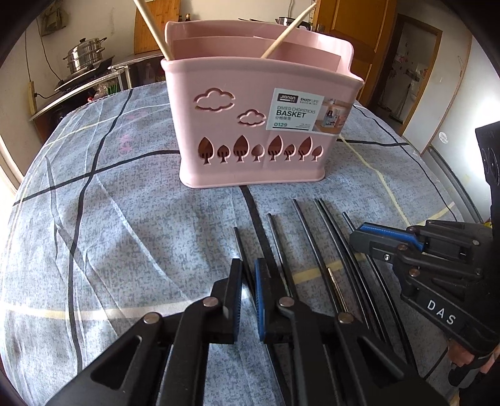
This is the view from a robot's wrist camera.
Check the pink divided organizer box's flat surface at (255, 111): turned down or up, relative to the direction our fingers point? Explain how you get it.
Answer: Normal (right, down, forward): x=0.16, y=0.81, z=-0.56
Fingers: x=-0.03, y=-0.21, z=0.98
Result: Down.
